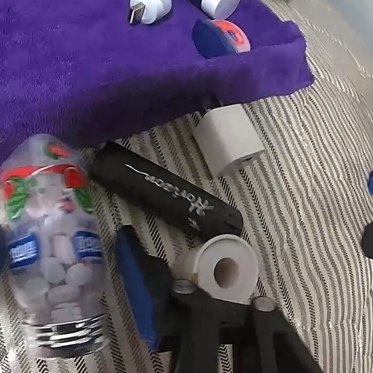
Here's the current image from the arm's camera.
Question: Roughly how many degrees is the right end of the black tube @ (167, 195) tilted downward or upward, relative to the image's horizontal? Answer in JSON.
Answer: {"direction": "down", "degrees": 28}

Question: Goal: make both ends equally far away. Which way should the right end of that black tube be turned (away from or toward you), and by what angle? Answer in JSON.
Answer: {"turn": "toward", "degrees": 9}

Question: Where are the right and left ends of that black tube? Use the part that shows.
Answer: (242, 236) and (90, 154)

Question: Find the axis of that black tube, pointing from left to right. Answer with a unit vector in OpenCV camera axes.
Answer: [0.87, 0.46, 0.19]

